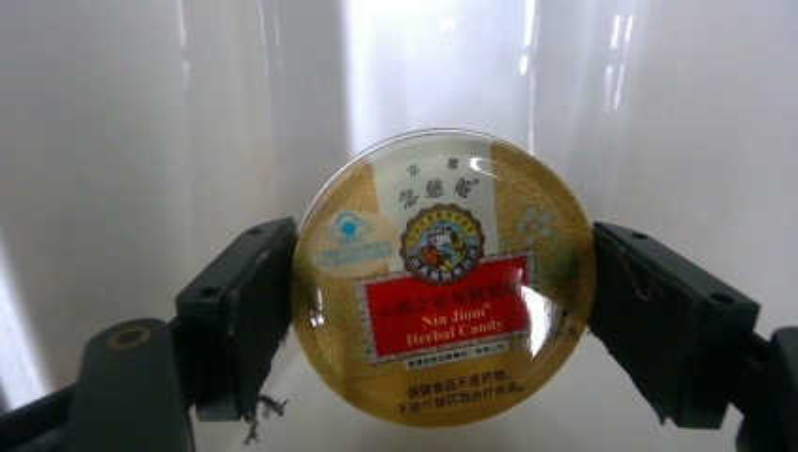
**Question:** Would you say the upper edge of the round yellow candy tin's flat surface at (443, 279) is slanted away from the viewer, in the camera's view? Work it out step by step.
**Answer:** Normal (right, down, forward): x=0.08, y=0.23, z=-0.97
Result: nope

